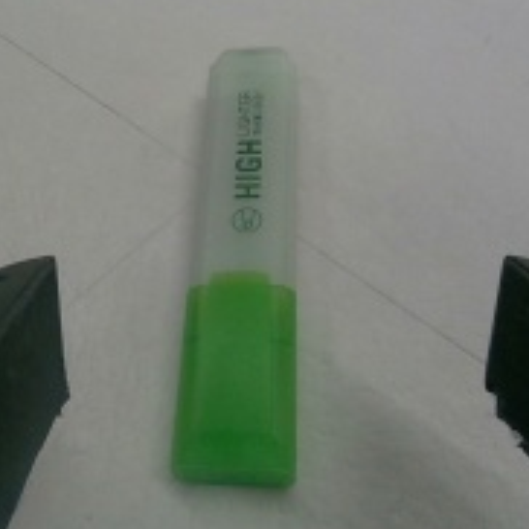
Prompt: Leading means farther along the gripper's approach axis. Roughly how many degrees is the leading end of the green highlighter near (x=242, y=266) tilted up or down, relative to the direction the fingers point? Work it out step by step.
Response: Ends: upper (x=251, y=49); lower (x=232, y=483)
Axis, lower to upper (right, down, forward): [0.02, -0.83, 0.56]
Fingers: [-0.07, -0.31, 0.95]
Result: up by 38°

